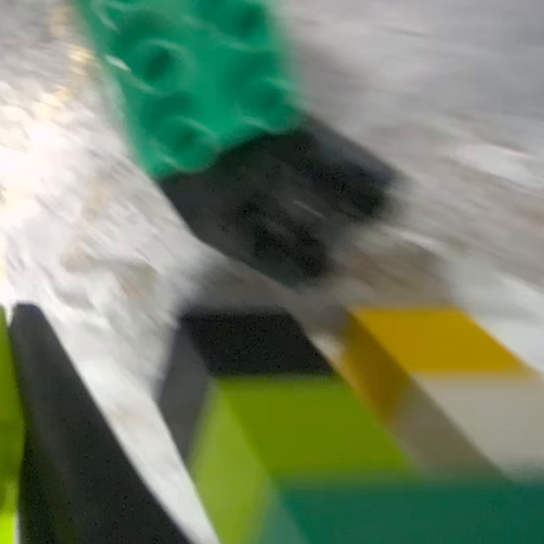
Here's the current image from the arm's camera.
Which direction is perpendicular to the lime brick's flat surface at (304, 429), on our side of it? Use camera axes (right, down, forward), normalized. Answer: (0.29, -0.63, -0.72)
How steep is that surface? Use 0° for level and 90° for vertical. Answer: 80°
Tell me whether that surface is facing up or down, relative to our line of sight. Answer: Up
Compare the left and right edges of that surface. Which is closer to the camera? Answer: The left edge
